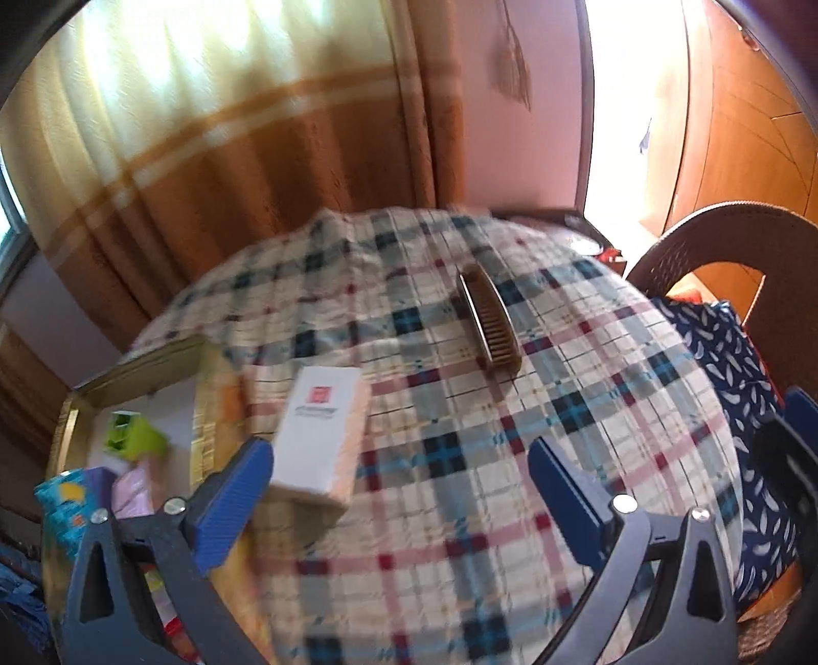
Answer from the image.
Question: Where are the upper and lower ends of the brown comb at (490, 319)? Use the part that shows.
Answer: (469, 265) and (510, 375)

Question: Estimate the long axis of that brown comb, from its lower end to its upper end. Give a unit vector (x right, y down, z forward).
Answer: [-0.09, -0.73, 0.68]

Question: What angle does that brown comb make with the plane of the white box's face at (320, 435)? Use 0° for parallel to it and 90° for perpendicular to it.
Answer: 0°

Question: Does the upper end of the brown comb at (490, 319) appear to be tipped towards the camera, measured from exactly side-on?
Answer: Nope

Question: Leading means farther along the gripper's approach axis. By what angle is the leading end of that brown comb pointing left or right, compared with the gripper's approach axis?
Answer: Left by 5°

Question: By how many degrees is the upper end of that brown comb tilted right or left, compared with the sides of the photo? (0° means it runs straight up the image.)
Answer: Left by 21°

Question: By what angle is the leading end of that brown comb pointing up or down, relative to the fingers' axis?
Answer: Up by 35°

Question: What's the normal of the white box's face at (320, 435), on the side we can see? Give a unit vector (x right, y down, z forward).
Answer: [-0.13, -0.66, -0.74]

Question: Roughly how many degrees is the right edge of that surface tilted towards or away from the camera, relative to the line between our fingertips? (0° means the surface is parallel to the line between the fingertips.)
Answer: Towards the camera by 10°

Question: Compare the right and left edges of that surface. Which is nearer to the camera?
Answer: The right edge

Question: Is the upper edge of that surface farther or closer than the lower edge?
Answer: Farther

